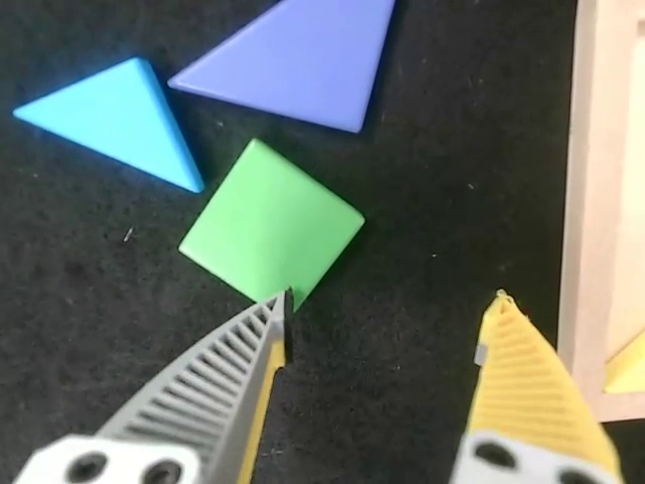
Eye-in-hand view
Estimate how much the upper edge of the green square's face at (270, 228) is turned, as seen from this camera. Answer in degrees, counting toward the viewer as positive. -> 16
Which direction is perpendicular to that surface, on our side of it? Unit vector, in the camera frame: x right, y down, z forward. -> [0.02, 0.30, -0.95]
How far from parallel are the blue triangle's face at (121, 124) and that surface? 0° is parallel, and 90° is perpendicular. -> 2 deg
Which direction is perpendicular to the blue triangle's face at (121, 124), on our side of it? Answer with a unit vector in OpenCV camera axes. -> [0.01, 0.32, -0.95]
